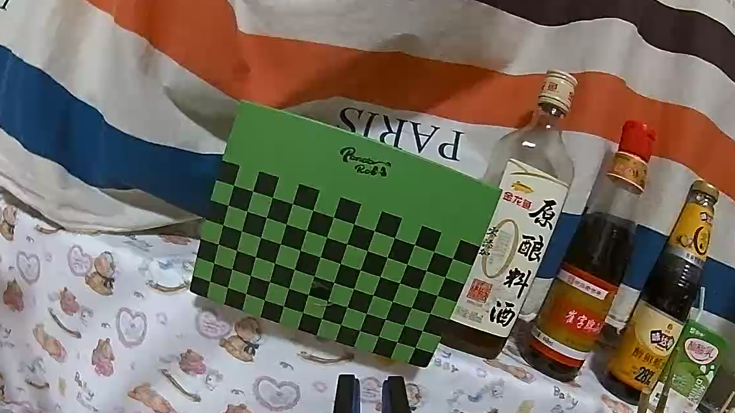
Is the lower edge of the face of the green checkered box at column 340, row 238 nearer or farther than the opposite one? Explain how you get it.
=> Normal (right, down, forward): x=0.02, y=0.12, z=-0.99
Result: farther
